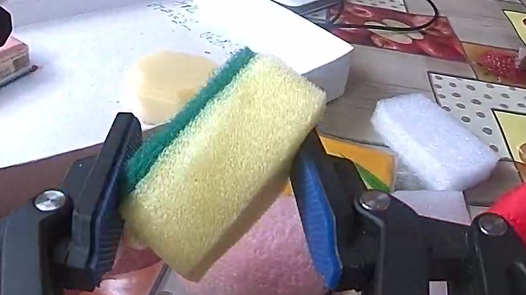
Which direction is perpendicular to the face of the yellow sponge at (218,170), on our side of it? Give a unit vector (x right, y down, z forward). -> x=0.08, y=-0.24, z=-0.97
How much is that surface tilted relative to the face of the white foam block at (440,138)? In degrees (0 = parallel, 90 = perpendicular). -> 34°
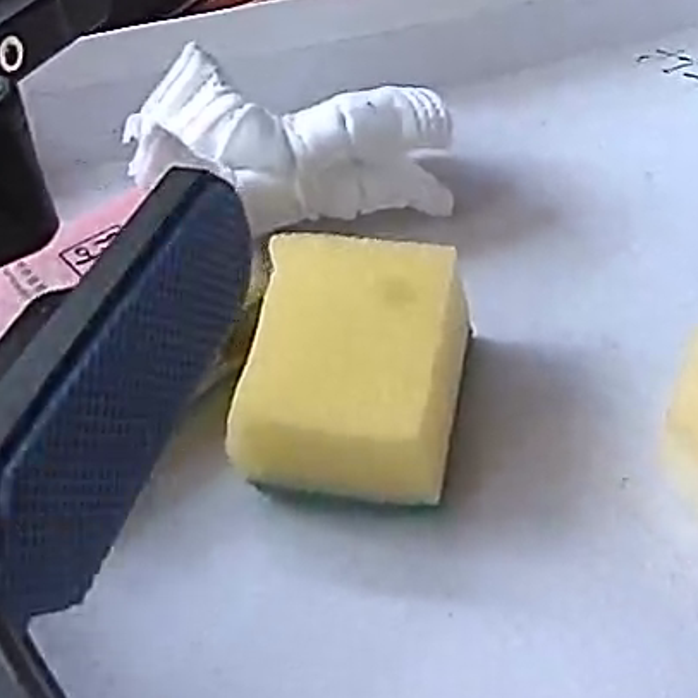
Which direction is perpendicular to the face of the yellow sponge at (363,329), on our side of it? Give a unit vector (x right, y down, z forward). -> x=-0.13, y=-0.68, z=-0.72
